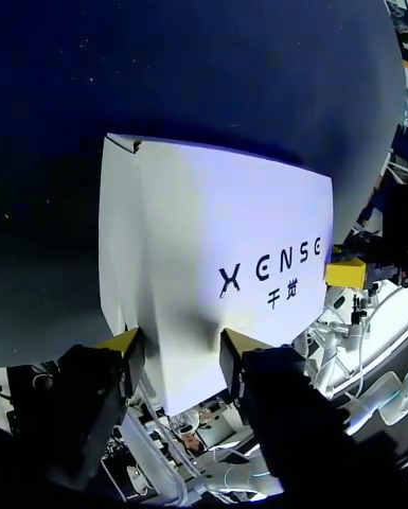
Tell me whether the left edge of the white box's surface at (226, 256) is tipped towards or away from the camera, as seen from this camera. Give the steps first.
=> Normal (right, down, forward): (0.63, 0.20, -0.75)
Result: towards the camera
